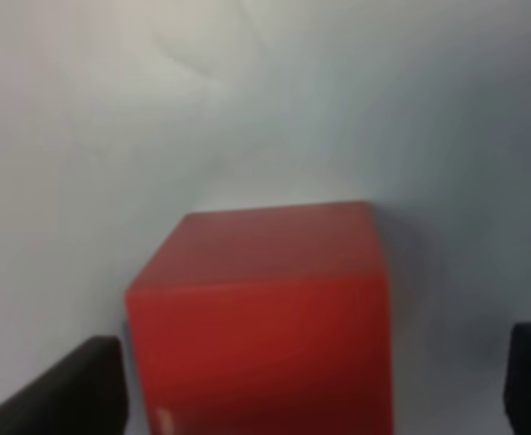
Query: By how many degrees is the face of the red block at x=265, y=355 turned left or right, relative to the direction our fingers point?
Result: 1 degree left
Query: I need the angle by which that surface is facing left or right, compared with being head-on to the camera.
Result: 3 degrees left
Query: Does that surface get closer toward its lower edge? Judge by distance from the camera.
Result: no
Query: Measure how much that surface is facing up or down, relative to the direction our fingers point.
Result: 6 degrees up
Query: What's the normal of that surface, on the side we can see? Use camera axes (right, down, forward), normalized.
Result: (-0.05, 0.27, -0.96)
